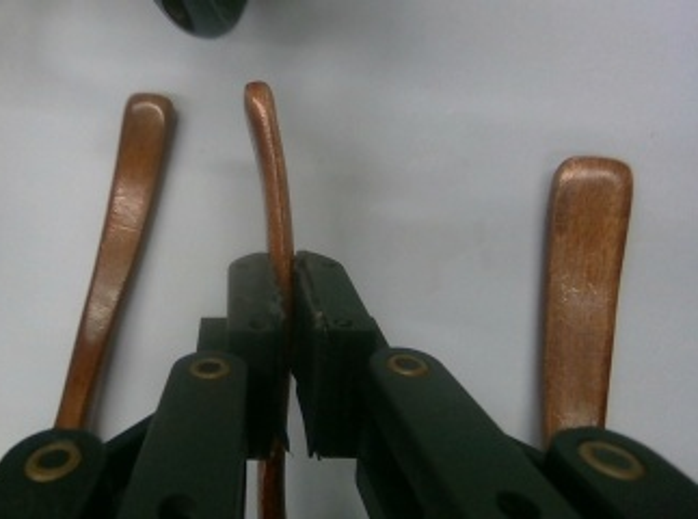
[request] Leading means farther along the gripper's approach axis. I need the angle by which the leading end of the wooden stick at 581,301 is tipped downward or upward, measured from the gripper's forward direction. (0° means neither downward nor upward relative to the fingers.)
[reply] Up by 68 degrees.
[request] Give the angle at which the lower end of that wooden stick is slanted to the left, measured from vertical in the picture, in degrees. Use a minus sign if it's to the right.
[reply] 4
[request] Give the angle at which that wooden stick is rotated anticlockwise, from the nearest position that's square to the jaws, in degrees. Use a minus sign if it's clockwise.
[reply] -8
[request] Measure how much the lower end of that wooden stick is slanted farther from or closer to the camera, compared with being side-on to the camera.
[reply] Closer by 4 degrees.
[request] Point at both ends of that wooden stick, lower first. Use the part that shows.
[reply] 571,448 and 591,157
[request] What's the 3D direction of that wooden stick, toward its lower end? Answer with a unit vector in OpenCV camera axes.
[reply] (-0.11, 0.99, -0.11)
